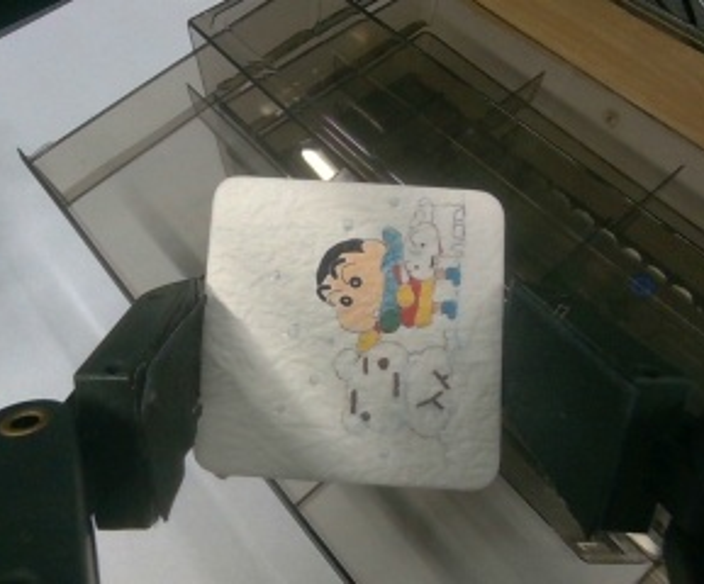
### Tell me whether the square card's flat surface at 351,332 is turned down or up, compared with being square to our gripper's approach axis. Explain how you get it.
Normal (right, down, forward): x=0.07, y=-0.13, z=-0.99
Fingers: x=-0.10, y=-0.31, z=0.95
Result: Up.

